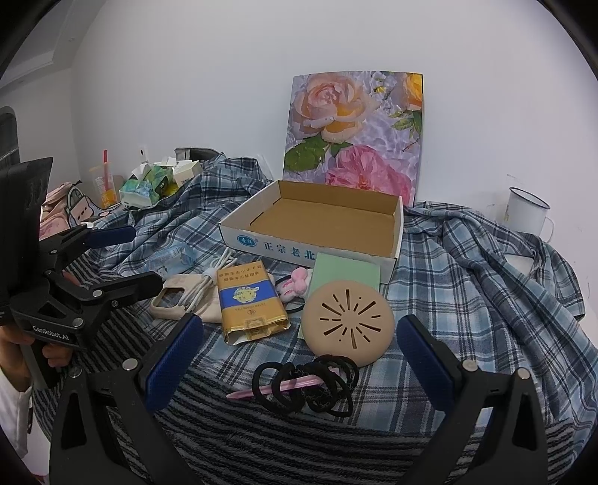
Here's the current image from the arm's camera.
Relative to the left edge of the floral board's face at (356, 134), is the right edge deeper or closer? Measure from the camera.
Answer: Closer
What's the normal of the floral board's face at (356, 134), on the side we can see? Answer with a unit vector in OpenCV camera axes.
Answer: [-0.49, 0.20, -0.85]
